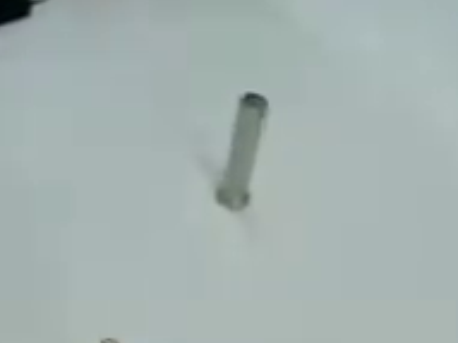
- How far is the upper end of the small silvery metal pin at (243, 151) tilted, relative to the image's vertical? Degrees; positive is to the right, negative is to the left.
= 13
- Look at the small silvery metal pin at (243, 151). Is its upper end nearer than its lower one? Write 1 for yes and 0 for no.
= 1
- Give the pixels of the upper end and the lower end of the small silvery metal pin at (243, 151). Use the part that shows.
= (256, 93) and (229, 209)
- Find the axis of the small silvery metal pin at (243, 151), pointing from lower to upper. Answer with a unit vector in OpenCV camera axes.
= x=0.18, y=-0.77, z=-0.61
